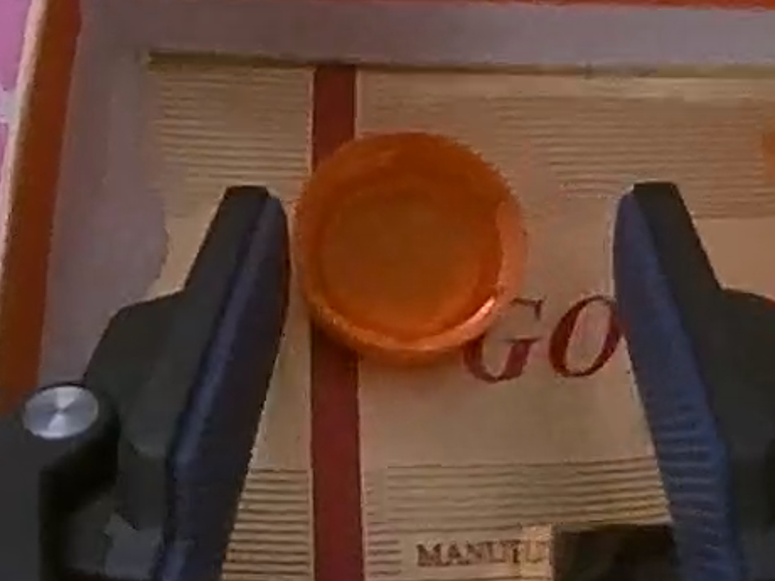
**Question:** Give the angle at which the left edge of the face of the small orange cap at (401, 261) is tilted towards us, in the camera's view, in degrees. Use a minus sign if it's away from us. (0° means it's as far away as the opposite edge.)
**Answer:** 1

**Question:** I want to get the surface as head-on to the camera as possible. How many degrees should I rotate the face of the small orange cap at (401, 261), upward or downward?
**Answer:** turn it down by 11°

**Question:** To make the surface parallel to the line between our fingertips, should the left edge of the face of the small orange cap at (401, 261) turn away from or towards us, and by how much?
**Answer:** turn it away from us by 3°

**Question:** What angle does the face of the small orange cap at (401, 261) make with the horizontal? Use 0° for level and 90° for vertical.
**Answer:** 8°

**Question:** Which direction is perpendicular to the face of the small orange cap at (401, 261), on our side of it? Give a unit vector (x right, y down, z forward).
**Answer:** (0.00, -0.17, -0.99)

